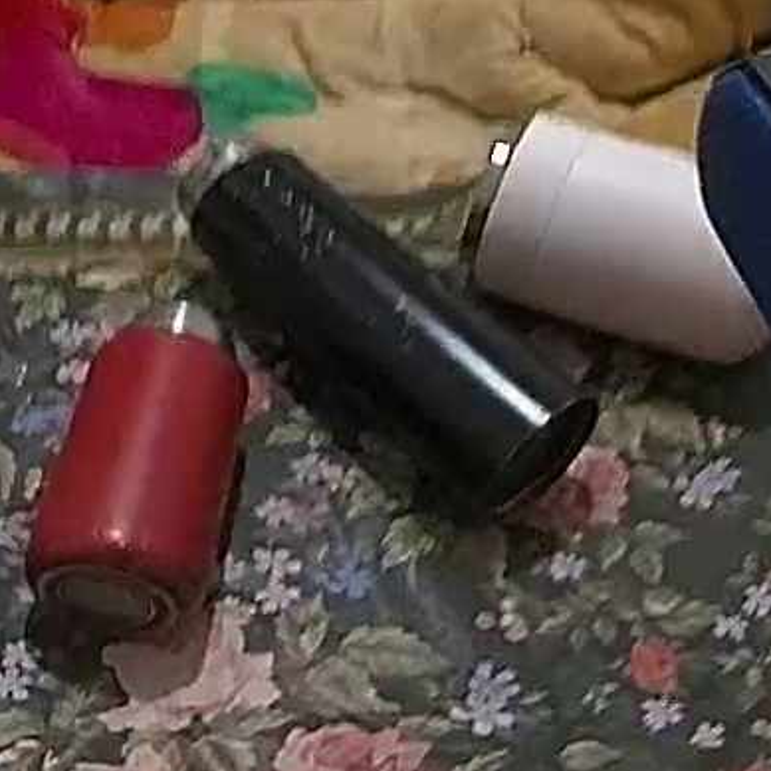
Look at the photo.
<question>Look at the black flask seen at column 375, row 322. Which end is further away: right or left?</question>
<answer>left</answer>
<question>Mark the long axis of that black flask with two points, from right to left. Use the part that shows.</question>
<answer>column 557, row 477 and column 197, row 159</answer>
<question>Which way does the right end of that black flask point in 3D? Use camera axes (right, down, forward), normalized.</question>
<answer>x=0.64, y=0.62, z=-0.45</answer>
